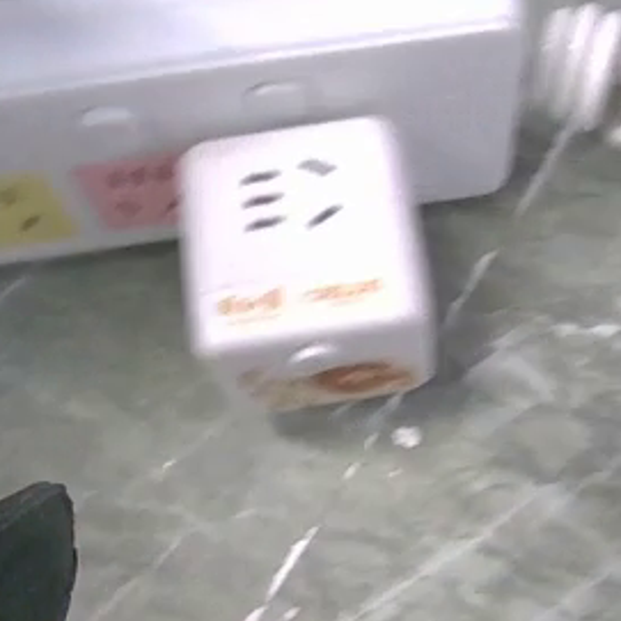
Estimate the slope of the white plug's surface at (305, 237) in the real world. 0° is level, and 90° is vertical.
8°
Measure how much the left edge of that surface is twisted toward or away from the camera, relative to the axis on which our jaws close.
2° away
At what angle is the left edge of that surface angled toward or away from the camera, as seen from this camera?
8° away
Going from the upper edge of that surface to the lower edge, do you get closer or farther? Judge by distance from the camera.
closer
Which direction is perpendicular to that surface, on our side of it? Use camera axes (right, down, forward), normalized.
(-0.12, -0.37, -0.92)
